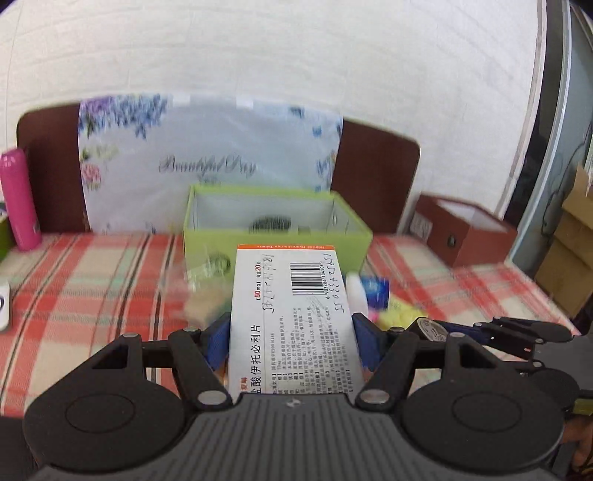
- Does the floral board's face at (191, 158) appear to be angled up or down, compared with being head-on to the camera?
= Down
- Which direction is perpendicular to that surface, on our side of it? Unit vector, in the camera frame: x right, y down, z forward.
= x=0.29, y=0.50, z=-0.81
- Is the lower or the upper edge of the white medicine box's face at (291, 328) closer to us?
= Lower
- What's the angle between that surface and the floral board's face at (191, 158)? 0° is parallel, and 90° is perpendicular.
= 82 degrees
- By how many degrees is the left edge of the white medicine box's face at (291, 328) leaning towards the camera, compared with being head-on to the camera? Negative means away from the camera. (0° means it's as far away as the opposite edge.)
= 4
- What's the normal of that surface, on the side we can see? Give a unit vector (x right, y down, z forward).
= x=0.07, y=-0.78, z=-0.62
